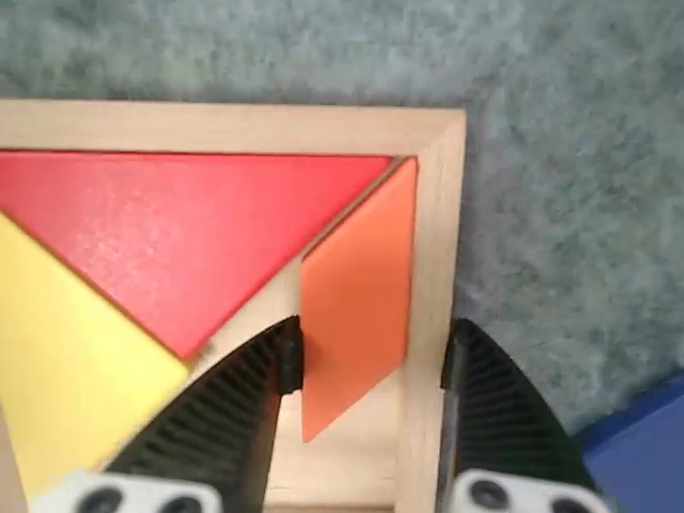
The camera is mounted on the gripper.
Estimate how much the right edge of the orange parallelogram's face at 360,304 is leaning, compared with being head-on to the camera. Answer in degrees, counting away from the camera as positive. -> 0
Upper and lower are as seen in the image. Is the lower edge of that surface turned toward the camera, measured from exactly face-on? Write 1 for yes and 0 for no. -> 0
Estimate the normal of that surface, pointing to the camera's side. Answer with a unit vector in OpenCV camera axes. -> [-0.04, 0.32, -0.95]
